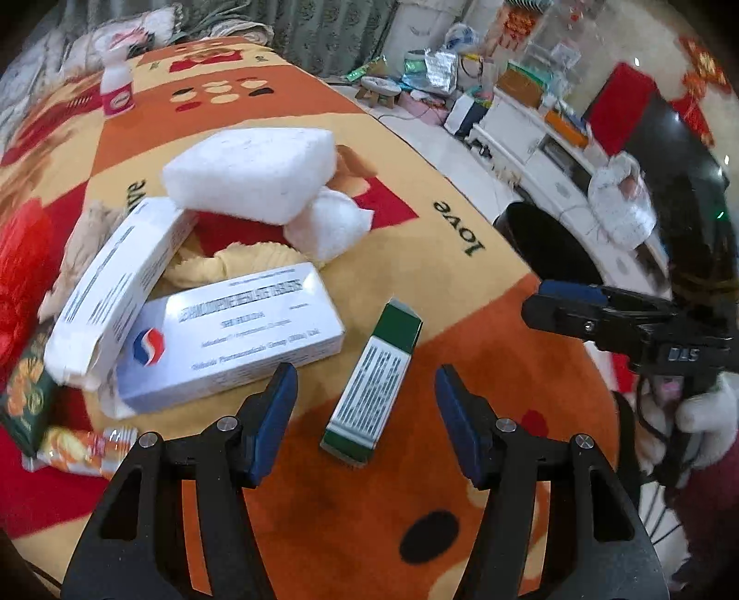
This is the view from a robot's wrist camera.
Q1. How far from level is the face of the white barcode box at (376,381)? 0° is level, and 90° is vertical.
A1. 1 deg

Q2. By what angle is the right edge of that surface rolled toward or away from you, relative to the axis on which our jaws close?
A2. 14 deg away from me

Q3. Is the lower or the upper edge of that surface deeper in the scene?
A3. the upper edge

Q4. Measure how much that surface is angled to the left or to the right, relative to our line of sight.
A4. 17 deg to the right

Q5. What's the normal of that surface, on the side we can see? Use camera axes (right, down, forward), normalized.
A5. [0.26, -0.51, -0.82]

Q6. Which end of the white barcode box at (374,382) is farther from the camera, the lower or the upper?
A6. the upper end

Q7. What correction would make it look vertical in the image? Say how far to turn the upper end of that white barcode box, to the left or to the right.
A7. turn it 25 deg to the left

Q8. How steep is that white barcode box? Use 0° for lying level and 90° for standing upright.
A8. 0 deg

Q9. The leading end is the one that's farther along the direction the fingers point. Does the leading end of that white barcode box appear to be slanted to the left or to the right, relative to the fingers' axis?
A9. to the right

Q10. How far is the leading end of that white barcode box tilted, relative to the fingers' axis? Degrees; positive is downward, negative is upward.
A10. -37

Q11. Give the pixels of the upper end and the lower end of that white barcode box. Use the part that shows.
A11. (409,305) and (338,459)

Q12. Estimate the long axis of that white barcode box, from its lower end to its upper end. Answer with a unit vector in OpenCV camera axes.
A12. [0.39, -0.72, 0.57]

